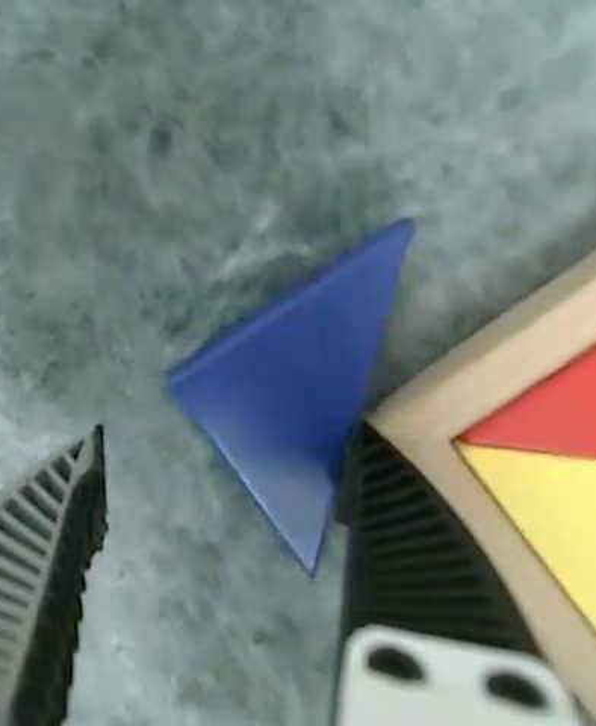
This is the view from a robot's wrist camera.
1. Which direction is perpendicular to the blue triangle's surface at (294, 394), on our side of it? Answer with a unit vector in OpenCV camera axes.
(0.21, 0.23, -0.95)
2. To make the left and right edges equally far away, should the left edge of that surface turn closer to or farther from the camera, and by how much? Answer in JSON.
{"turn": "farther", "degrees": 13}
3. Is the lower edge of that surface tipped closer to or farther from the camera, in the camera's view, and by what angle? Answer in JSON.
{"direction": "farther", "degrees": 16}
